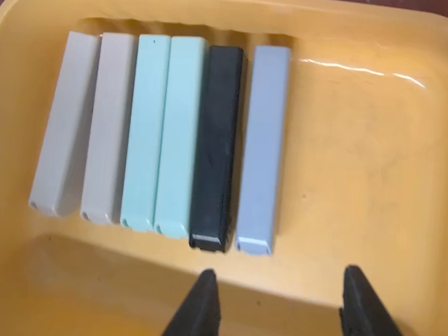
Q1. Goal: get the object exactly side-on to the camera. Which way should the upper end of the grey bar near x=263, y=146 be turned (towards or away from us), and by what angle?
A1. Turn it 2 degrees away from us

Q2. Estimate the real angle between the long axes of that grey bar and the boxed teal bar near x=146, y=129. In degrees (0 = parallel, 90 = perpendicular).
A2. 1 degree

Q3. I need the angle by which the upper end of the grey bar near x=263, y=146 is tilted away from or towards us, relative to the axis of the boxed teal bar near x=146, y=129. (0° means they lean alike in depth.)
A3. 1 degree towards

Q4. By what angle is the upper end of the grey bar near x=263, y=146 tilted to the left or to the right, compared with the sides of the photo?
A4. 5 degrees right

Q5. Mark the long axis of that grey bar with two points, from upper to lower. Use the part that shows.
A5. x=272, y=46 and x=253, y=255

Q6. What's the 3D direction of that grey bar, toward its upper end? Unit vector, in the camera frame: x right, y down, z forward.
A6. x=0.09, y=-0.99, z=-0.11

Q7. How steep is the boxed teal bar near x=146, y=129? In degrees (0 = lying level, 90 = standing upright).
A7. 1 degree

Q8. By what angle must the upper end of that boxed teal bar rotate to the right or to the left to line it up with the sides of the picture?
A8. Turn it 6 degrees left

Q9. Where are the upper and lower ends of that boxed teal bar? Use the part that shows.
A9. x=157, y=34 and x=135, y=231

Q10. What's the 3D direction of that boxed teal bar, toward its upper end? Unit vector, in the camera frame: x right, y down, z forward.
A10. x=0.08, y=-0.99, z=-0.09

